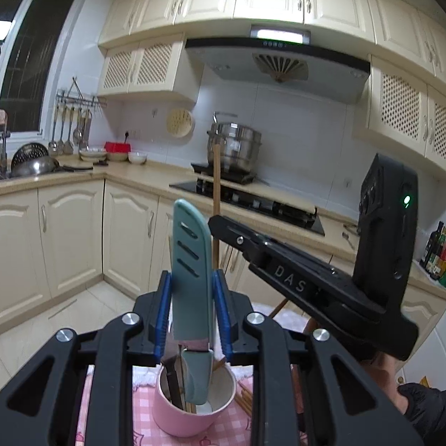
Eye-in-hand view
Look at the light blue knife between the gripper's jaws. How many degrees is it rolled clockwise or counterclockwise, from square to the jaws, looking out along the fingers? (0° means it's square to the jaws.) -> Counterclockwise by 4°
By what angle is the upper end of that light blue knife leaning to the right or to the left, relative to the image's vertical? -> To the left by 3°
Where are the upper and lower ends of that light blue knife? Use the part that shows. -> (x=187, y=198) and (x=199, y=404)
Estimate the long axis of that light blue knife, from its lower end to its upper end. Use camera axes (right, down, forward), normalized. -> [-0.05, -1.00, -0.04]
